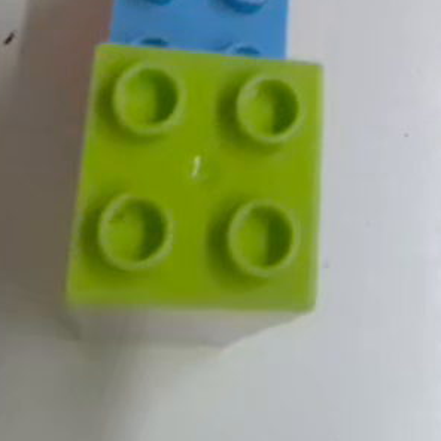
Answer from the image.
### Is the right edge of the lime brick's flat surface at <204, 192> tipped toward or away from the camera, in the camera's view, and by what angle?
3° toward the camera

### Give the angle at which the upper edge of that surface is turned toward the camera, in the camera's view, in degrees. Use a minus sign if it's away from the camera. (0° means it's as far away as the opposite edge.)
-4

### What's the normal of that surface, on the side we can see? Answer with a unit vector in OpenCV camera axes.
x=-0.03, y=-0.05, z=-1.00

